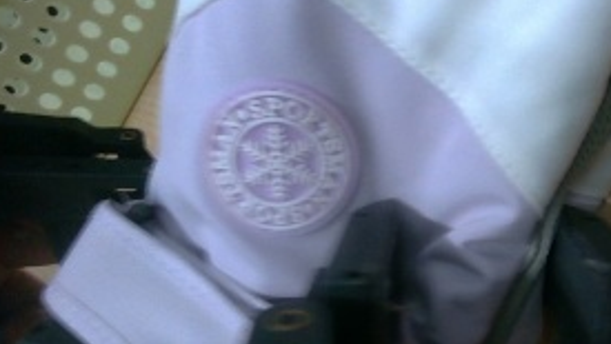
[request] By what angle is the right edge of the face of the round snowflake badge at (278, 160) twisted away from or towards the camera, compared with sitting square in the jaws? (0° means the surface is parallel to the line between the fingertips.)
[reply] 1 deg towards
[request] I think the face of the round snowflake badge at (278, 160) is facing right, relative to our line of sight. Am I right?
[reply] no
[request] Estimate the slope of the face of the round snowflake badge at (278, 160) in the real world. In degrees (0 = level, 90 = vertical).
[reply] 43 deg
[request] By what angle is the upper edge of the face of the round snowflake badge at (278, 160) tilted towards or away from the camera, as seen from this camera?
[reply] 5 deg towards
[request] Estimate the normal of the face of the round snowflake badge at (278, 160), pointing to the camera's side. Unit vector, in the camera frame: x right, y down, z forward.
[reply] [-0.25, 0.11, -0.96]
